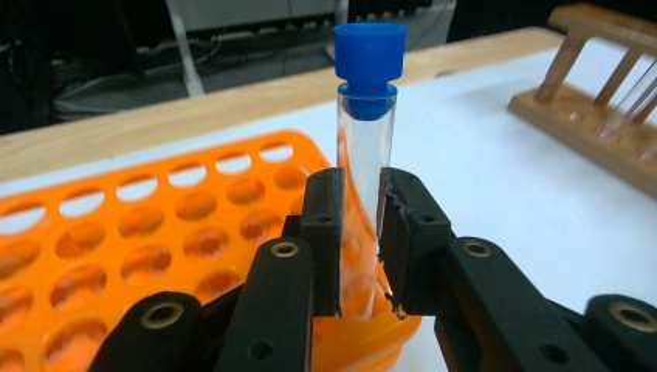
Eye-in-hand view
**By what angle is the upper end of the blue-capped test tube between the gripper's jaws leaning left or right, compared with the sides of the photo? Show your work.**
Ends: upper (375, 23); lower (354, 318)
Result: 4 degrees right

